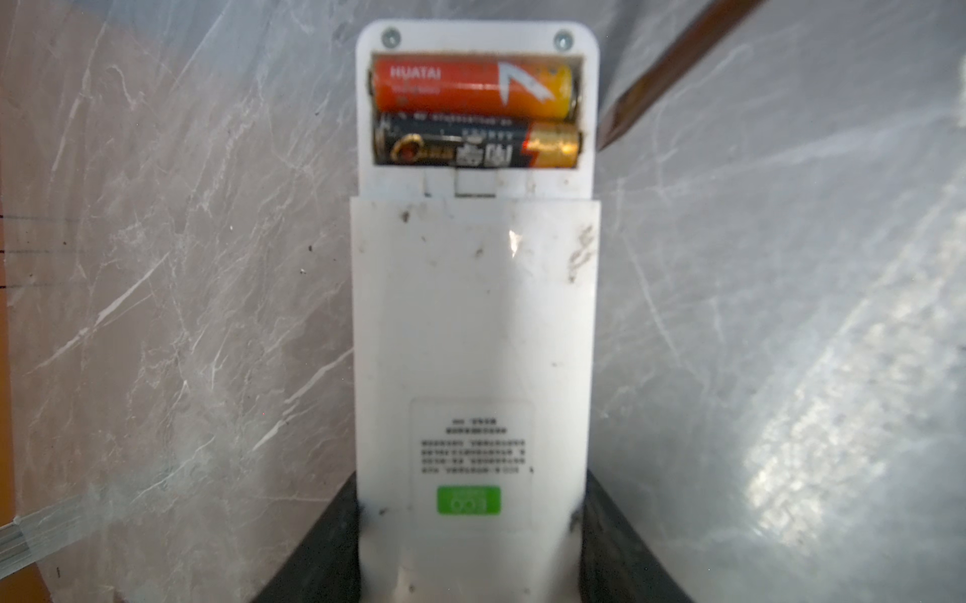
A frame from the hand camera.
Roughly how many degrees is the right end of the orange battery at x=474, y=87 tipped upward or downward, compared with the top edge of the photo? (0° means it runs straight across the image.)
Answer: 2 degrees downward
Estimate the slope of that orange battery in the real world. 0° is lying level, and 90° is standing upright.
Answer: 28 degrees
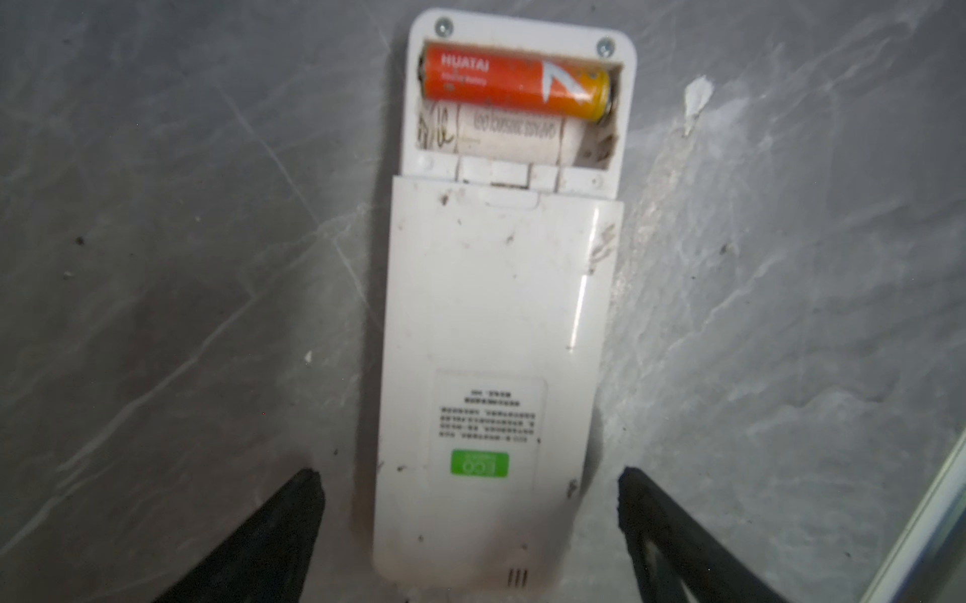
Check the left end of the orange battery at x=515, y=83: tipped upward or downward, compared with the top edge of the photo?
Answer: Upward
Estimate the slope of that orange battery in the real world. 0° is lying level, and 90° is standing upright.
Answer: 4 degrees
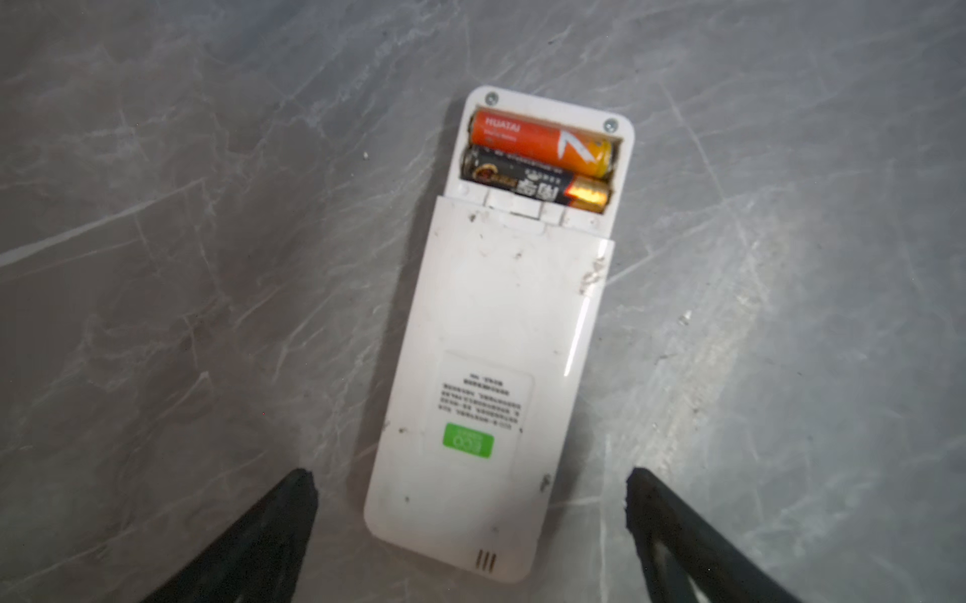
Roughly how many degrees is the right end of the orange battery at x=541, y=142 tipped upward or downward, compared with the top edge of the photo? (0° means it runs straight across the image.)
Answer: 16 degrees downward
